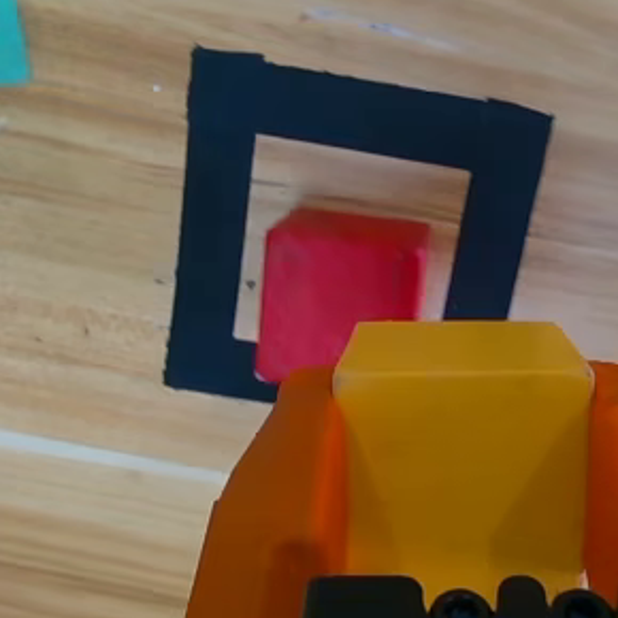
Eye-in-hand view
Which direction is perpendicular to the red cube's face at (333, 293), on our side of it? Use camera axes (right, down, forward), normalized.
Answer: (-0.21, 0.23, -0.95)
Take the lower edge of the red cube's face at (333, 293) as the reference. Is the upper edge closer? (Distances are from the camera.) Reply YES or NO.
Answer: YES
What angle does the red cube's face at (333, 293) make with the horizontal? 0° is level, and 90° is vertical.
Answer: 3°
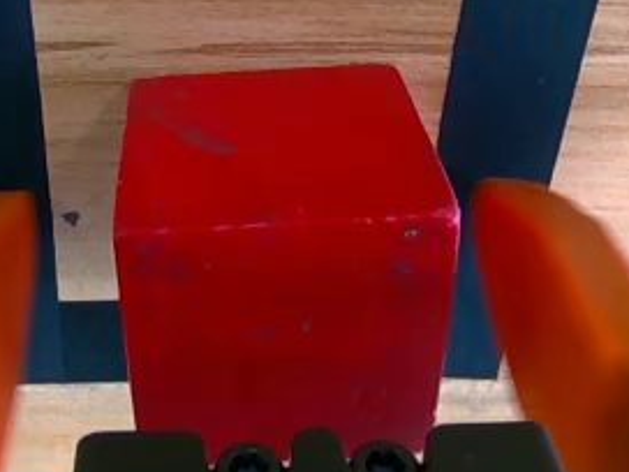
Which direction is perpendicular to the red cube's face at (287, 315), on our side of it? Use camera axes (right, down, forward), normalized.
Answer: (0.11, 0.50, -0.86)
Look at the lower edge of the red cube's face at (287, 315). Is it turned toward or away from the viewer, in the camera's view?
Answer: away from the viewer
